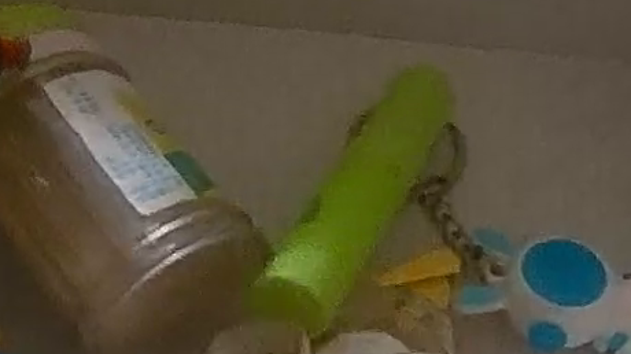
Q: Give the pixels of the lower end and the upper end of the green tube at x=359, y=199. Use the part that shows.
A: x=281, y=330 and x=436, y=69
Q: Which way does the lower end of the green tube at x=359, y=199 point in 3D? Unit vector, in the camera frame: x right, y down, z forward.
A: x=-0.39, y=0.59, z=-0.71
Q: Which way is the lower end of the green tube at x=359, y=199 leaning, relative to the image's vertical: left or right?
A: left
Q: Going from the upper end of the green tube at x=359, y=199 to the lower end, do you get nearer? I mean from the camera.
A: yes
